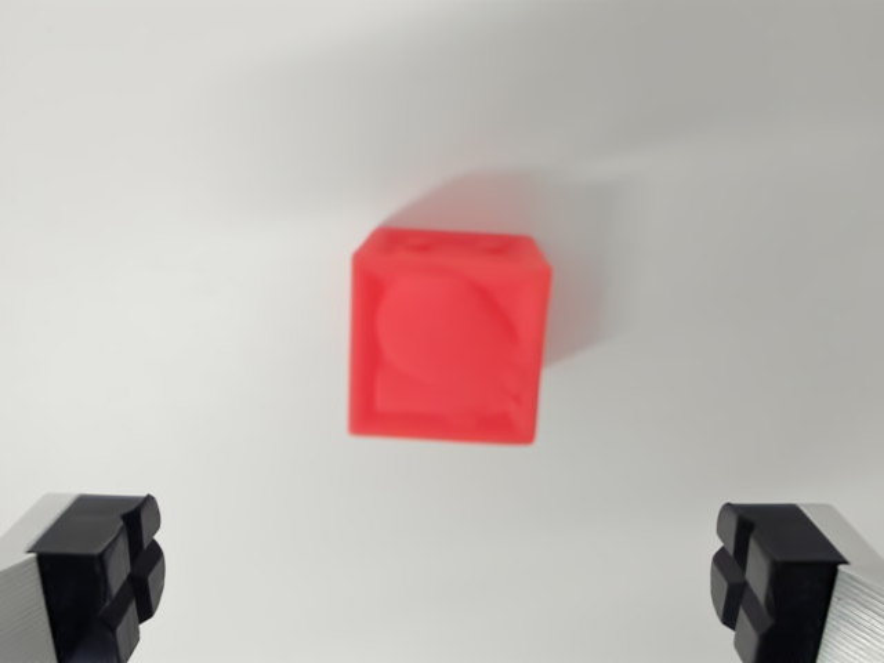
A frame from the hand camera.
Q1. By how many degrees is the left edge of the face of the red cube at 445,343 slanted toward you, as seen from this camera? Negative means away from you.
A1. 1

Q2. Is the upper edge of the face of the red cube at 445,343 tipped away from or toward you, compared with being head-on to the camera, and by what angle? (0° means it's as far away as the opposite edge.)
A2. 16 deg toward me

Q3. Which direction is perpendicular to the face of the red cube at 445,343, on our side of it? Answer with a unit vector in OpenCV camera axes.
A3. (0.00, 0.27, -0.96)

